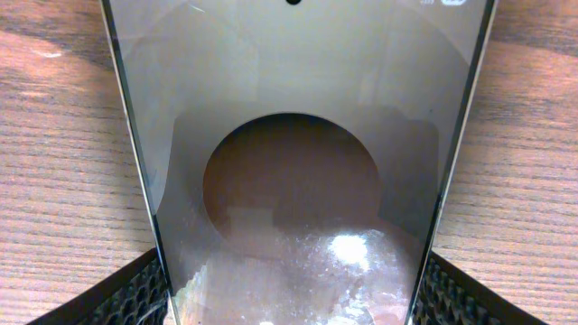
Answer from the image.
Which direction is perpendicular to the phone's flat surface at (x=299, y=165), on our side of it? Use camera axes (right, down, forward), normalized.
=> (-0.01, 0.38, -0.93)
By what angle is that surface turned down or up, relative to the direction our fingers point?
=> 4° up
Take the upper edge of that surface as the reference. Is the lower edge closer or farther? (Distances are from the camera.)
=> farther
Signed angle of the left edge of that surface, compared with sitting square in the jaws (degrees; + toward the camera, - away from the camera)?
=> 0
